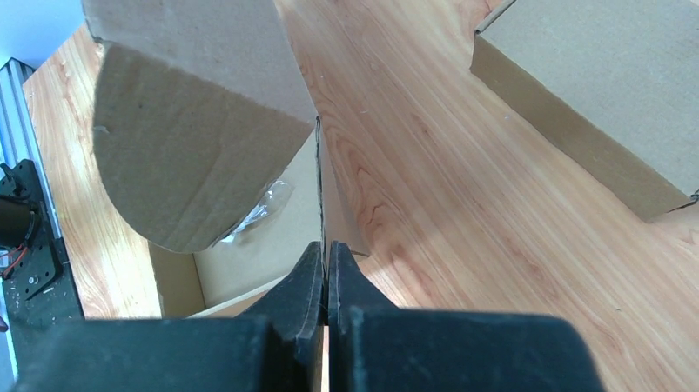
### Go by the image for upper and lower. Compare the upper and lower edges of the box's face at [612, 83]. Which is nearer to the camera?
the lower edge

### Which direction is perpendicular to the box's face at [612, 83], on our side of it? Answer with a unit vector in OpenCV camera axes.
x=-0.33, y=-0.20, z=-0.92

